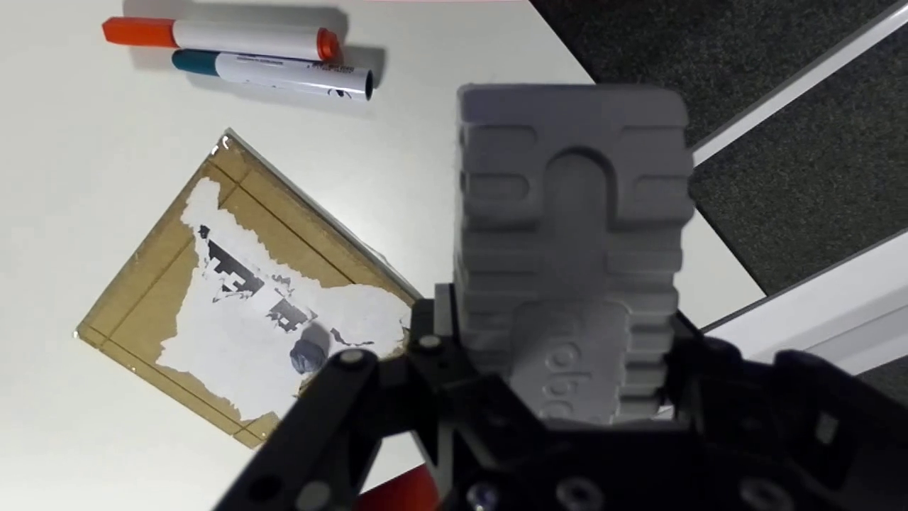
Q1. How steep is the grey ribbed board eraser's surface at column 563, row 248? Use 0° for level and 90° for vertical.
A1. 22 degrees

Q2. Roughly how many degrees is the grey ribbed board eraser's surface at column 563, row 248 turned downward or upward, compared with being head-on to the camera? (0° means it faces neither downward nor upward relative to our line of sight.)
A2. downward by 12 degrees

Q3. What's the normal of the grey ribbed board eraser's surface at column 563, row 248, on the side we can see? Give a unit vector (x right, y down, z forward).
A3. [0.02, 0.22, -0.98]

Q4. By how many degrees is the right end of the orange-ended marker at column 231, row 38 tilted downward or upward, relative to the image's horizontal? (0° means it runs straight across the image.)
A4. downward by 4 degrees

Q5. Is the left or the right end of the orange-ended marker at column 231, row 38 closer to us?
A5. the right end

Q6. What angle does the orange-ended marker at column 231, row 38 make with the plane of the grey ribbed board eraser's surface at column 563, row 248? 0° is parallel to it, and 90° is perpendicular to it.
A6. 8 degrees

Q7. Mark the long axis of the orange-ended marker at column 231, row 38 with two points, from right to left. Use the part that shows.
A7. column 340, row 45 and column 102, row 28

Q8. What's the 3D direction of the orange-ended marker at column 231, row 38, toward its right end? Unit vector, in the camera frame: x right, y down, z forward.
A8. [0.99, 0.11, -0.09]

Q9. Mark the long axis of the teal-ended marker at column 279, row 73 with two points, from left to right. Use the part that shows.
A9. column 171, row 59 and column 373, row 86

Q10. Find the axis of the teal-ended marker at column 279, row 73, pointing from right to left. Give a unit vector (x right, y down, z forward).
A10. [-0.98, -0.17, 0.10]

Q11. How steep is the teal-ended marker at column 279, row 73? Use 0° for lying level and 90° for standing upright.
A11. 3 degrees

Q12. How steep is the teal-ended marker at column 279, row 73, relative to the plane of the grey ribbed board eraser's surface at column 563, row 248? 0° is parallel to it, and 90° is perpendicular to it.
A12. 9 degrees

